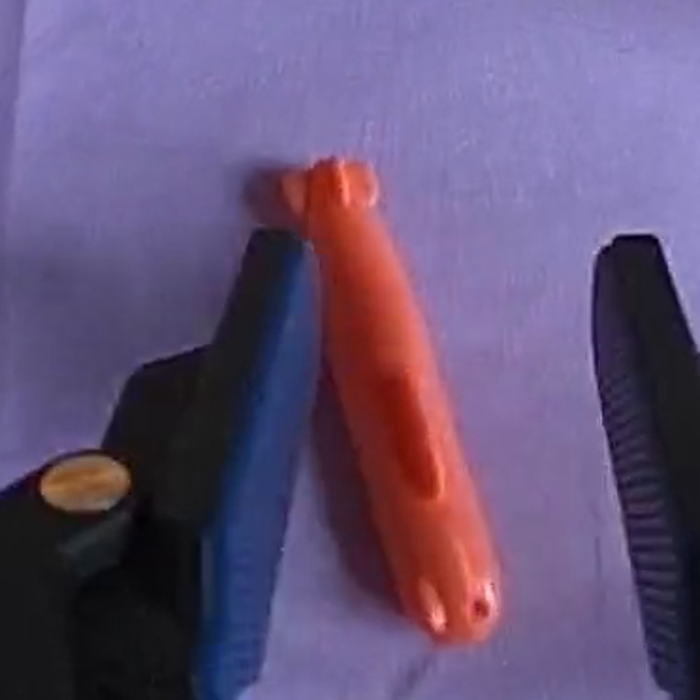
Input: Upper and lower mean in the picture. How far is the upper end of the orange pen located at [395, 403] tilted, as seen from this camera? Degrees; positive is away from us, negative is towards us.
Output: 6
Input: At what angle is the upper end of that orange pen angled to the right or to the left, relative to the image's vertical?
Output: 16° to the left
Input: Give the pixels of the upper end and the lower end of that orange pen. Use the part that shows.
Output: [331, 158] and [466, 644]
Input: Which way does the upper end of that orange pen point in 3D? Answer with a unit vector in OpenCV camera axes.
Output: (-0.24, -0.96, 0.16)
